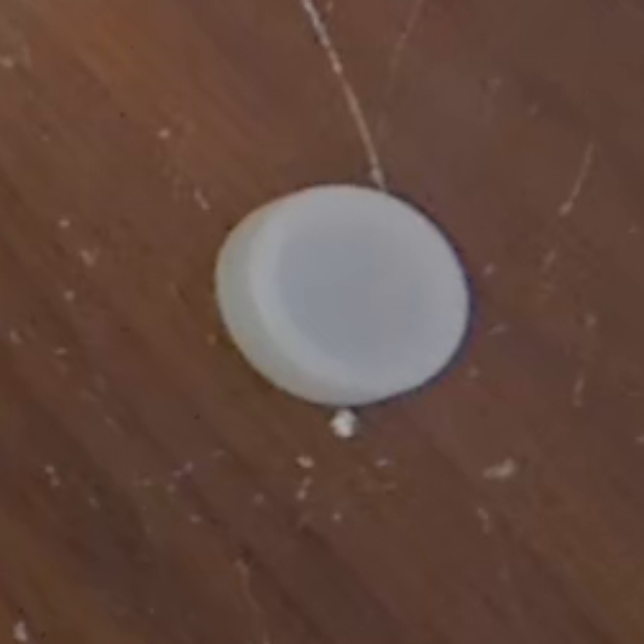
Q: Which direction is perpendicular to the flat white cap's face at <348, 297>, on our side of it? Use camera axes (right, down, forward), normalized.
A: (0.56, -0.15, -0.81)
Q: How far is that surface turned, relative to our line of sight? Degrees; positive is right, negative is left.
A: 35
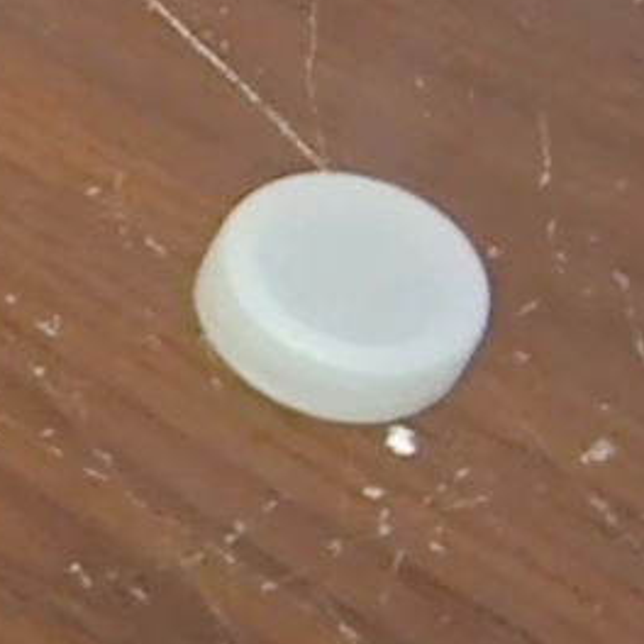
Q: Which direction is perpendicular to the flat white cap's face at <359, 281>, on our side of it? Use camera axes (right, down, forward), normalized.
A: (0.38, -0.60, -0.70)
